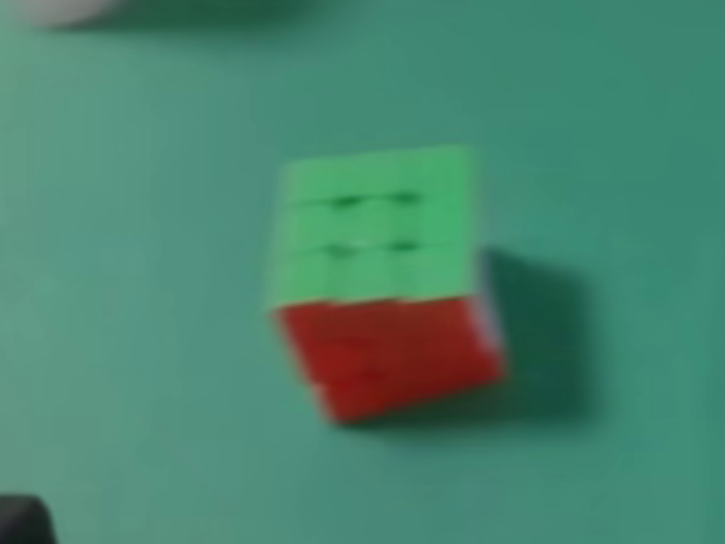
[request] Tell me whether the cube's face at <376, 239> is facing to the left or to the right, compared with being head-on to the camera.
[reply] Left.
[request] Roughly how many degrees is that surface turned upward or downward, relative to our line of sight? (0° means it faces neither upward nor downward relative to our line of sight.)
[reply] Up by 37 deg.
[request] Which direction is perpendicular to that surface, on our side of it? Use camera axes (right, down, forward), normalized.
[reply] [-0.18, -0.58, -0.80]
